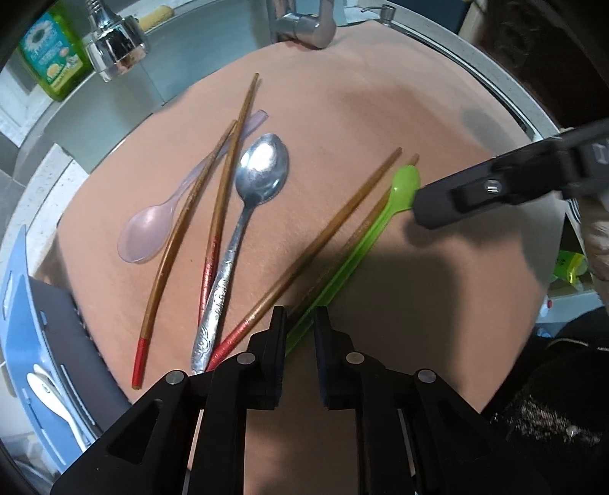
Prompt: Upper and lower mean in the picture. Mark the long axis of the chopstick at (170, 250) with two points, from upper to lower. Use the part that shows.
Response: (235, 120) and (136, 389)

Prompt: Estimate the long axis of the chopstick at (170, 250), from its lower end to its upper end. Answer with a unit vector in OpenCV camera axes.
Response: [0.32, -0.93, 0.20]

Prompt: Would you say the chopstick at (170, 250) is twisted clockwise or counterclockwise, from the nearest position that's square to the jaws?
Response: Clockwise.

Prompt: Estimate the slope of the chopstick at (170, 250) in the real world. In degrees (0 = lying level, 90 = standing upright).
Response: 1°.

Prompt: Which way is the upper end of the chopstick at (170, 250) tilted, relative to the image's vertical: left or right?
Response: Right.

